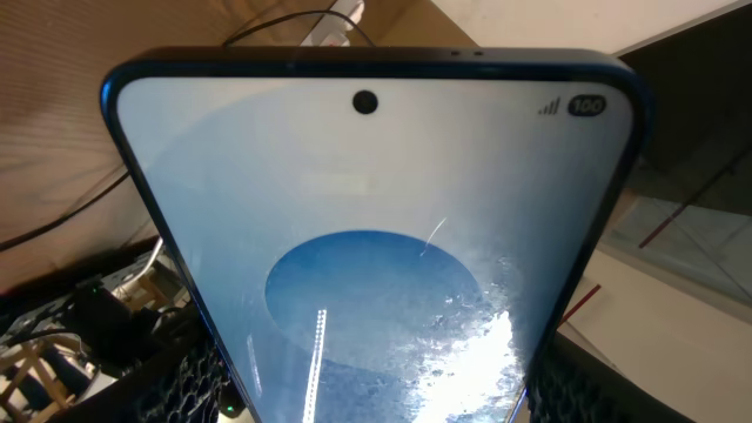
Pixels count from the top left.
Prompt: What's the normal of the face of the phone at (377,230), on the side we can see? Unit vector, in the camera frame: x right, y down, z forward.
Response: x=-0.04, y=0.55, z=-0.83

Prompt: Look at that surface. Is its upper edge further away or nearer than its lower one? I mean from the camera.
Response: nearer

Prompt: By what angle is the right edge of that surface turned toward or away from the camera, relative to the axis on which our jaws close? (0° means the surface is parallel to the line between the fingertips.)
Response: 2 degrees toward

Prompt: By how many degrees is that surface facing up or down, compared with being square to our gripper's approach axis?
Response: 7 degrees down

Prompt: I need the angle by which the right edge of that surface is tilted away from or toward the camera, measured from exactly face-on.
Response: 3 degrees toward

